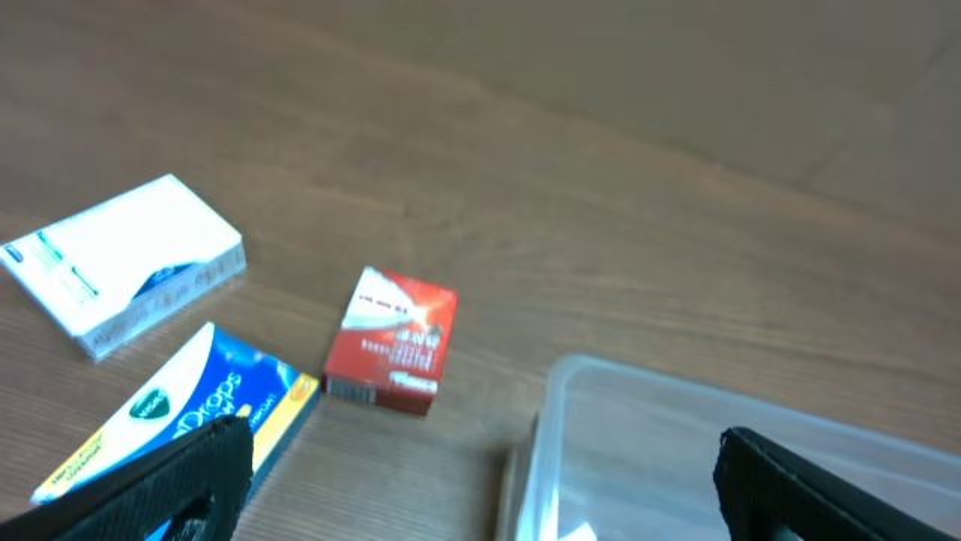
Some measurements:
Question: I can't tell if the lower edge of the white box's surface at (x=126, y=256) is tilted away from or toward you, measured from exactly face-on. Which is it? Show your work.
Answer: Normal (right, down, forward): [0.26, -0.59, -0.77]
Result: toward me

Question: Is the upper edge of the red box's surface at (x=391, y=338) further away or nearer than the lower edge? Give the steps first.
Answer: Normal (right, down, forward): [0.25, -0.60, -0.76]
Result: further away

